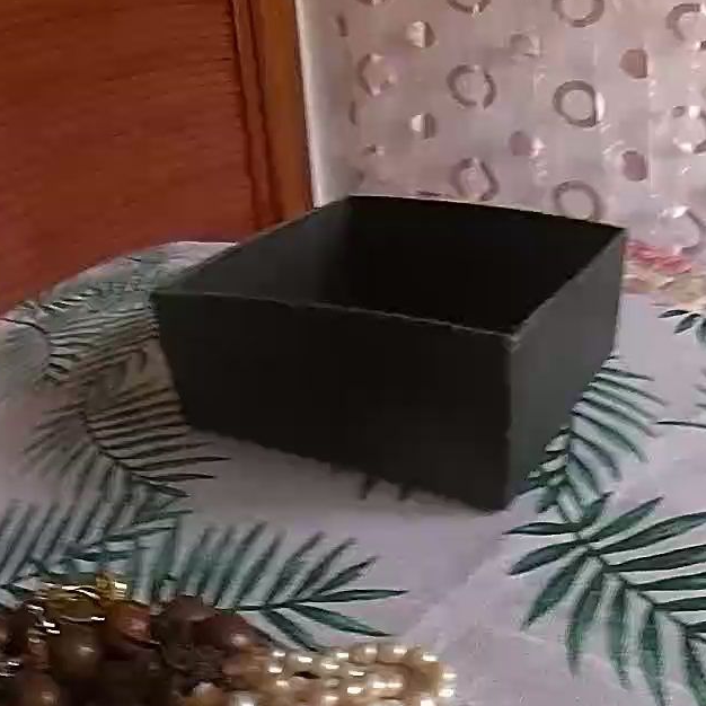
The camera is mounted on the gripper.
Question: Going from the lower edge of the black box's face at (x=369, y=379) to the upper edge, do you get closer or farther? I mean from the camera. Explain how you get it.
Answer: Normal (right, down, forward): (-0.52, 0.42, -0.74)
Result: closer

